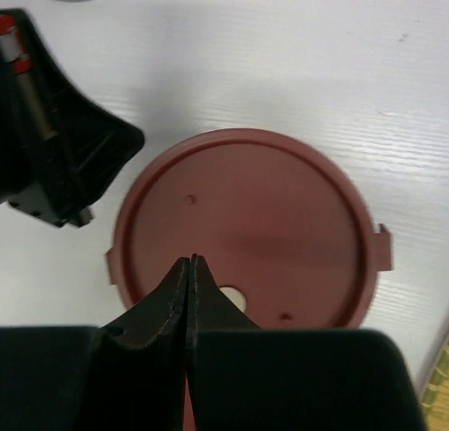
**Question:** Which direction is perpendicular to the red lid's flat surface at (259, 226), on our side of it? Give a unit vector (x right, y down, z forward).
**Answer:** [-0.15, 0.18, -0.97]

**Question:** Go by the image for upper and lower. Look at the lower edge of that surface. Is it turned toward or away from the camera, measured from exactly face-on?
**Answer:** away

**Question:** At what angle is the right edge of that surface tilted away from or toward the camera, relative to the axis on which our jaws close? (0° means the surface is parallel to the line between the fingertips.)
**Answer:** toward by 11°

